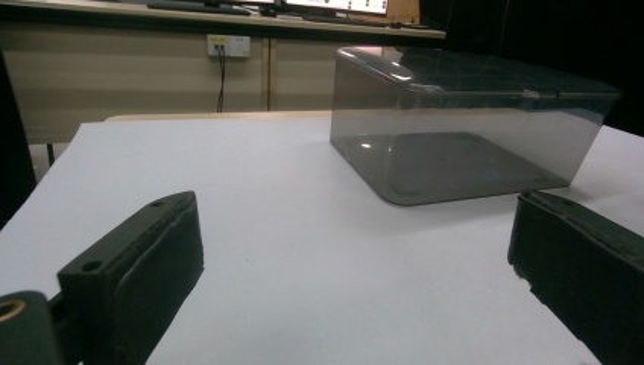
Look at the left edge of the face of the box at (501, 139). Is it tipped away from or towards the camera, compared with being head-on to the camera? towards
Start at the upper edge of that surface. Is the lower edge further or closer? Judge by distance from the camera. further
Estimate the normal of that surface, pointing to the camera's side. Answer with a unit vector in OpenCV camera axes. [0.31, 0.49, -0.82]
